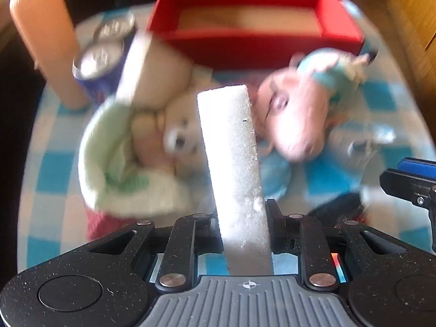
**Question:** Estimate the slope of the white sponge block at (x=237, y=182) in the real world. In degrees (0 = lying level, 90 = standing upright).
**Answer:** 26 degrees.

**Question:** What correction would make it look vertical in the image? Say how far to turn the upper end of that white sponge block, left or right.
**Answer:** Turn it right by 7 degrees.

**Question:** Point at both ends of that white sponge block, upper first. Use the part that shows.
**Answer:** (x=225, y=86) and (x=250, y=278)

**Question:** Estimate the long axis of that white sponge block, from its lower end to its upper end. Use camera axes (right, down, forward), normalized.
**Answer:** [-0.13, -0.99, -0.04]

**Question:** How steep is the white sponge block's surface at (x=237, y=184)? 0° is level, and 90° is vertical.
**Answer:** 27 degrees.

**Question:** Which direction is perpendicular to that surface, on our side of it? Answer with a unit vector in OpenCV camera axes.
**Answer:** [-0.09, 0.06, -0.99]

